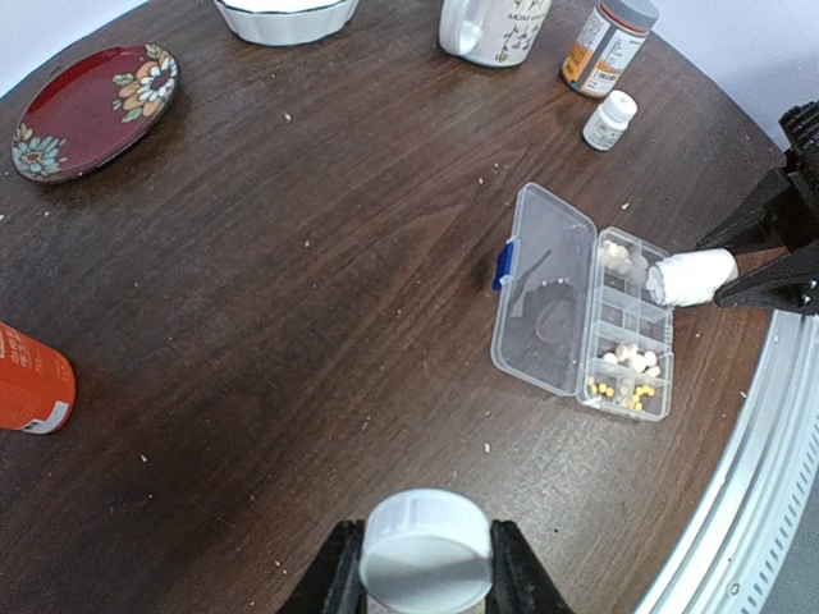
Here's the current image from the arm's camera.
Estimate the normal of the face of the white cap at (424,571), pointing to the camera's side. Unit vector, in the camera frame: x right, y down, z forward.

(-0.05, 0.22, -0.97)

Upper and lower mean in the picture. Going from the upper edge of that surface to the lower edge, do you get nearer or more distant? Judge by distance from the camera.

more distant

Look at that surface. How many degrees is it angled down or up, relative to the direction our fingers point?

up by 10°

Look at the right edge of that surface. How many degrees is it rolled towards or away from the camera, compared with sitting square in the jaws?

towards by 1°

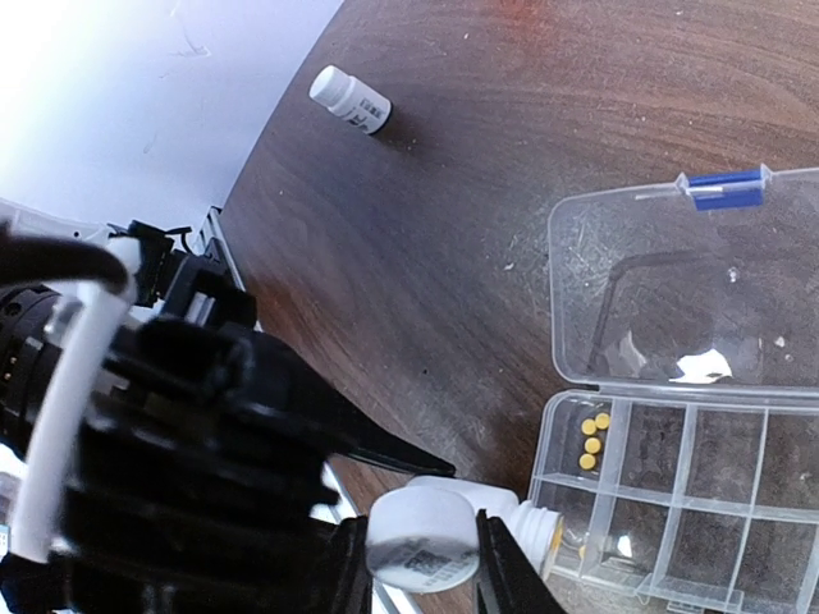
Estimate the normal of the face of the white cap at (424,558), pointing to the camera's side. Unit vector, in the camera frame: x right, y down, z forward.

(0.04, 0.38, -0.92)

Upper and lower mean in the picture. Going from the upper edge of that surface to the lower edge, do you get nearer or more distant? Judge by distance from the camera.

more distant

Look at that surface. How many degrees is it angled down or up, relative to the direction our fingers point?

up by 1°

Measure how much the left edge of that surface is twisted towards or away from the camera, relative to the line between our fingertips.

towards by 3°

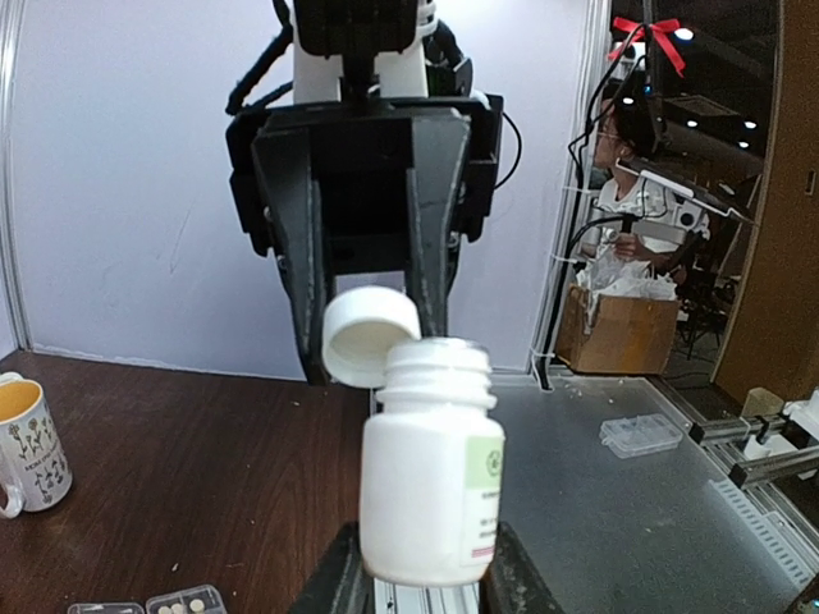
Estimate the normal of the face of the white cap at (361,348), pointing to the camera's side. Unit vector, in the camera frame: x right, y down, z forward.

(0.11, 0.63, -0.77)

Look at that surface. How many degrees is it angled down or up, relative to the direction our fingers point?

down by 17°

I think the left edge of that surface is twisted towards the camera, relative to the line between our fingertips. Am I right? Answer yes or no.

yes

